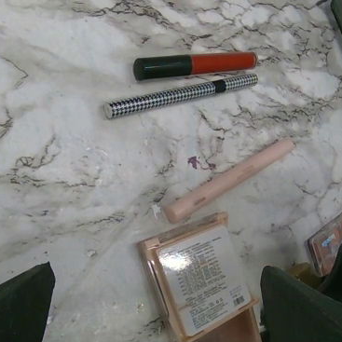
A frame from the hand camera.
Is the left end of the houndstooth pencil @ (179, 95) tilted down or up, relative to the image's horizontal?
Down.
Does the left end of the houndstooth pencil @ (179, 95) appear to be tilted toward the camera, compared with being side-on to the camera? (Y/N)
Y
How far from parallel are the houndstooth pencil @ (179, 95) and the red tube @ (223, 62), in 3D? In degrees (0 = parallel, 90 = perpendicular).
4 deg.
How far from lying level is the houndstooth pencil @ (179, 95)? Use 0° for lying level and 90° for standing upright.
1 deg.
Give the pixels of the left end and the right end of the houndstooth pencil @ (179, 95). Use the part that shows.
(104, 111) and (257, 79)
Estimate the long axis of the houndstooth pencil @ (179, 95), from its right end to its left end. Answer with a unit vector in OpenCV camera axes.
(-0.80, 0.27, -0.54)
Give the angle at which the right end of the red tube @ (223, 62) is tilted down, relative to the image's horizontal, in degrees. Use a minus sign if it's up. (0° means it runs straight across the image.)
-5
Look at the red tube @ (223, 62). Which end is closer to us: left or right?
Left.
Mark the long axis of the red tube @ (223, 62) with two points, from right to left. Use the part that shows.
(256, 59) and (190, 65)
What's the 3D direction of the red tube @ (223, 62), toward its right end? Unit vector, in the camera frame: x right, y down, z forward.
(0.79, -0.22, 0.57)
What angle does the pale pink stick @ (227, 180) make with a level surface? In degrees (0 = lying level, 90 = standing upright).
1 deg.
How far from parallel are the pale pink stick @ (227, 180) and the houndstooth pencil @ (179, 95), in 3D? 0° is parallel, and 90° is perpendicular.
7 deg.
